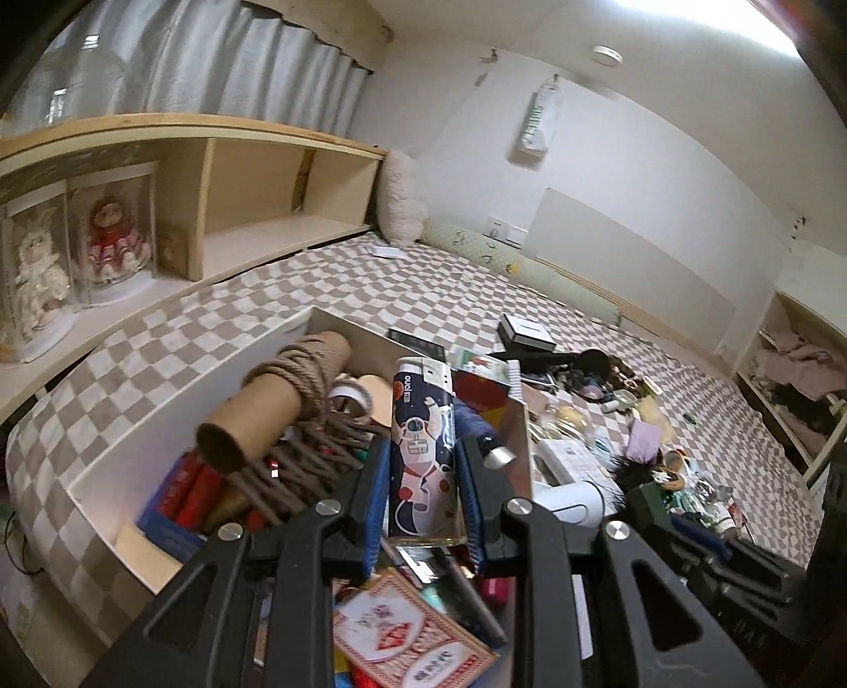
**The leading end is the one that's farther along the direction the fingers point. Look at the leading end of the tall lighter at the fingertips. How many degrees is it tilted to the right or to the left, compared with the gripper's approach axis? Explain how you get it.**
Ends: upper 427,355; lower 420,538
Axis, lower to upper (right, down, forward): x=0.04, y=-0.70, z=0.71
Fingers: x=-0.02, y=-0.21, z=0.98
Result: To the right by 3 degrees

